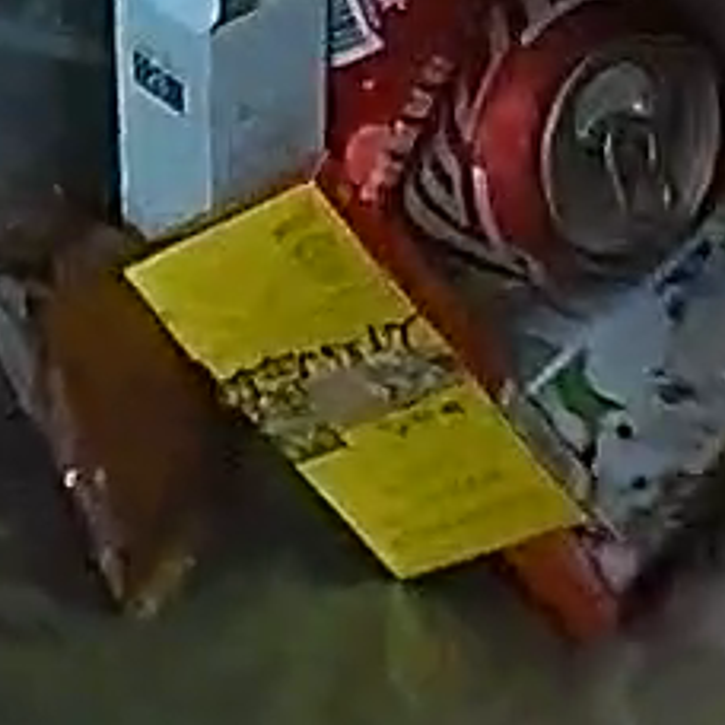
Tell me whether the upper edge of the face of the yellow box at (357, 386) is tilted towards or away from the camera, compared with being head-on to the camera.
towards the camera
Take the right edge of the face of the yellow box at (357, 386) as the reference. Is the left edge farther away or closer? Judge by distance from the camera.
farther away
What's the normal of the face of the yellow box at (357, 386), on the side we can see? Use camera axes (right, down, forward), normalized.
(-0.26, 0.58, -0.77)
